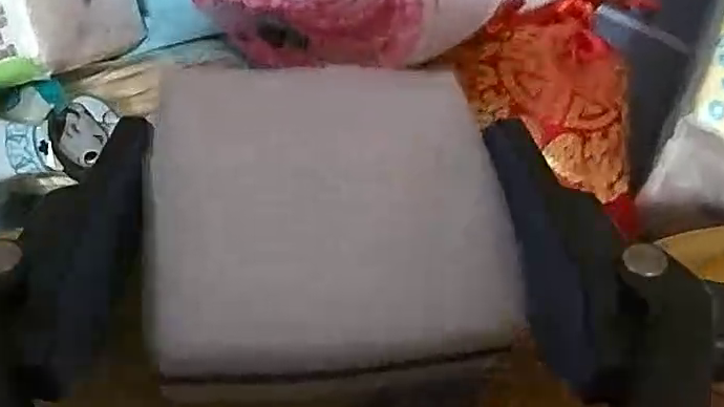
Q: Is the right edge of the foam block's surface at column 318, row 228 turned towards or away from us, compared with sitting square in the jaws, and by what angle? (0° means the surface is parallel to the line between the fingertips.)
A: away from us by 3°
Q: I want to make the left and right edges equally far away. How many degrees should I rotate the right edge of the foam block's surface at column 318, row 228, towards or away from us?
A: turn it towards us by 4°
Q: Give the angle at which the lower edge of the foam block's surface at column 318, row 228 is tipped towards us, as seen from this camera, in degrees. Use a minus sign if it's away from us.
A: 29
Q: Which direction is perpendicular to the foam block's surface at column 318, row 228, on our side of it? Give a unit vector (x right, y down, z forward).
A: [0.11, -0.52, -0.84]
